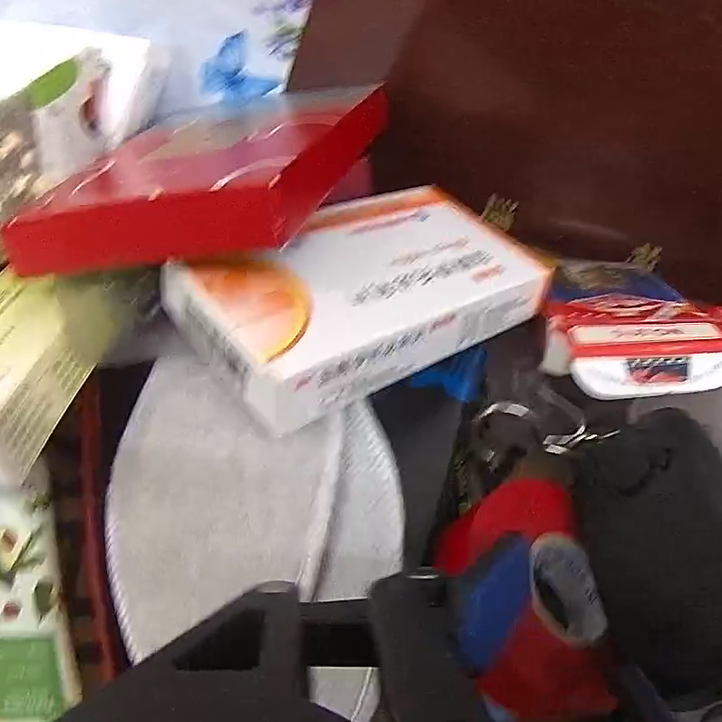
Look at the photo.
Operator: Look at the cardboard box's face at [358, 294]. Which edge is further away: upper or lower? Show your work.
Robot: Normal (right, down, forward): (0.16, -0.76, -0.63)
Result: upper
